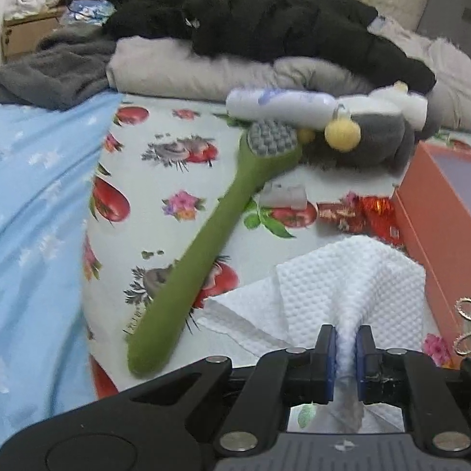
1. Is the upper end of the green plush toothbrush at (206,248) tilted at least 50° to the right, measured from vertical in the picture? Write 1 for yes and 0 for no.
0
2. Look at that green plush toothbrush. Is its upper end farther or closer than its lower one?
farther
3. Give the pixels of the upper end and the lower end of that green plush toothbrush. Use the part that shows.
(290,125) and (136,376)
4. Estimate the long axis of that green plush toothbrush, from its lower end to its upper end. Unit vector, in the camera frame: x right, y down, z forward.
x=0.36, y=-0.62, z=0.69
